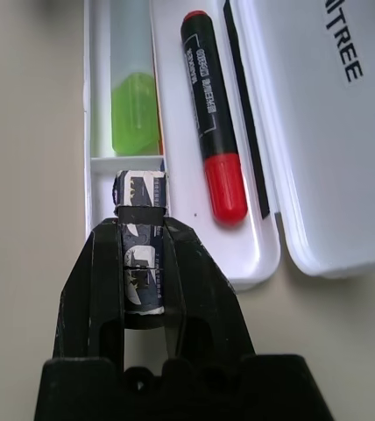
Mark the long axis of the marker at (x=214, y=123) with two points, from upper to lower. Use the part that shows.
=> (x=193, y=11) and (x=232, y=225)
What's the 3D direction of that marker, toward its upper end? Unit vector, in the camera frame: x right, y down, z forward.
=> (-0.13, -0.95, 0.28)
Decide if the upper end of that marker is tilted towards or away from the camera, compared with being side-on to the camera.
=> Away from the camera.
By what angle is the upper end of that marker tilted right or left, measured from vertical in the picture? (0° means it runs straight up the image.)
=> Left by 10°.
